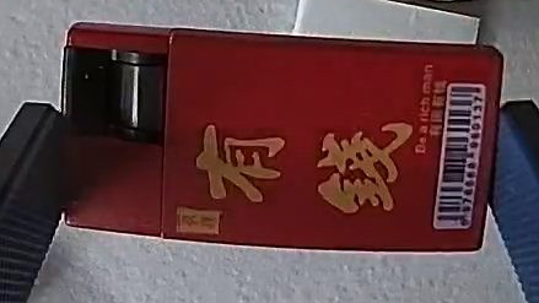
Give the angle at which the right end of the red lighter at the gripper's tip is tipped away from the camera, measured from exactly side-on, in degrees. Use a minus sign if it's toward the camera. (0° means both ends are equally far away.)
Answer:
-3
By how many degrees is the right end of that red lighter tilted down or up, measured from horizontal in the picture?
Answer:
4° down
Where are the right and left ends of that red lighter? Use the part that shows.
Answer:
(498,153) and (56,125)
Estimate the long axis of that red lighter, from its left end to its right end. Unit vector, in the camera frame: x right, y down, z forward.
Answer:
[1.00, 0.07, -0.06]
